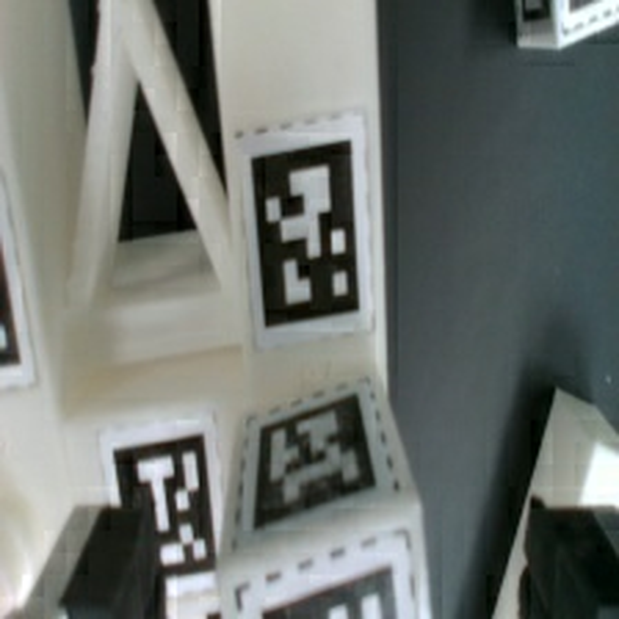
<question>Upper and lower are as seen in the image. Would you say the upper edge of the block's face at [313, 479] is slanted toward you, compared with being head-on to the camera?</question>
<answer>no</answer>
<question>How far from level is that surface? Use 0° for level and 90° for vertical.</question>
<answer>89 degrees</answer>
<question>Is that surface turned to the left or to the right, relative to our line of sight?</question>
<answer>left</answer>
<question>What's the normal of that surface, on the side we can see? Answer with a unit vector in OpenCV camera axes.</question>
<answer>x=-0.19, y=-0.93, z=-0.33</answer>
